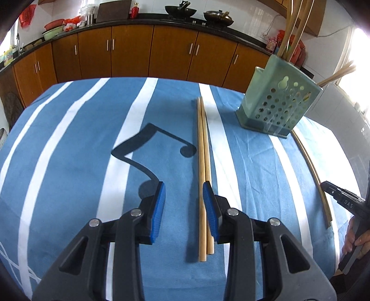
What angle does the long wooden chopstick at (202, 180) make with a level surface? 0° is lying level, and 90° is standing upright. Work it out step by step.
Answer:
Ends: lower (201, 261); upper (198, 97)
Axis, upper to lower (right, down, forward): (-0.04, 0.77, -0.63)
Up: (0.17, -0.62, -0.76)
Result: 0 deg.
